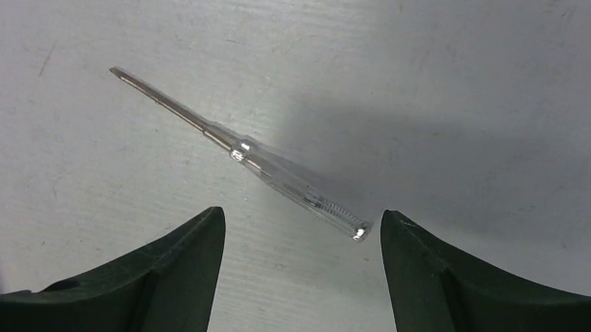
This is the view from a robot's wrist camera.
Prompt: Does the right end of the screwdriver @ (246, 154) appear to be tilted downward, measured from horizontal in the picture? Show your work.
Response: Ends: right (366, 235); left (113, 64)
Result: yep

